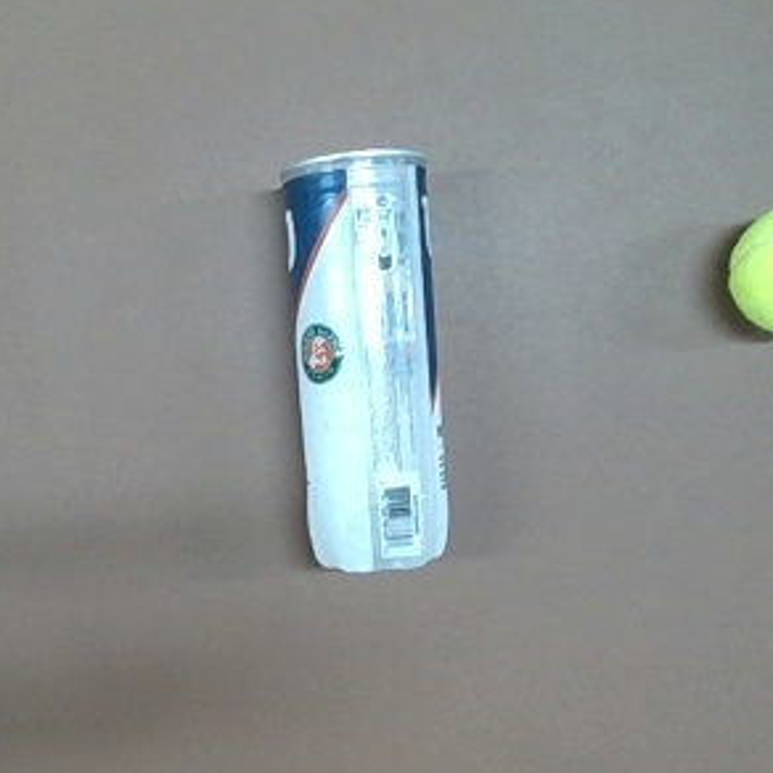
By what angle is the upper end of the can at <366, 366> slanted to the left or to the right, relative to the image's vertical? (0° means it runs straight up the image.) to the left by 3°
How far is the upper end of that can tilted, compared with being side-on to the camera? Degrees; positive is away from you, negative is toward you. -1
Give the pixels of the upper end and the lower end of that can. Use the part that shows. <355, 150> and <376, 569>
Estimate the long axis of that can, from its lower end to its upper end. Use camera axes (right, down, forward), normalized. (-0.06, -1.00, -0.04)
